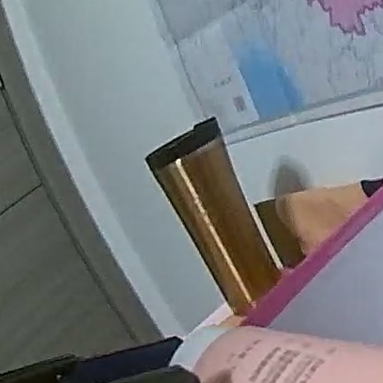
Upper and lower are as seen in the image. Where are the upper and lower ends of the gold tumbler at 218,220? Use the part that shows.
181,132 and 260,305
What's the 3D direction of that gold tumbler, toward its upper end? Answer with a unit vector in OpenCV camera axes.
(-0.43, -0.88, -0.22)
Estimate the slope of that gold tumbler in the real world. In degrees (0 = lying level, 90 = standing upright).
85 degrees
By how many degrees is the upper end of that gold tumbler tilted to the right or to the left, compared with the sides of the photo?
25 degrees to the left
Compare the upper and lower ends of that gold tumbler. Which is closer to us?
the upper end
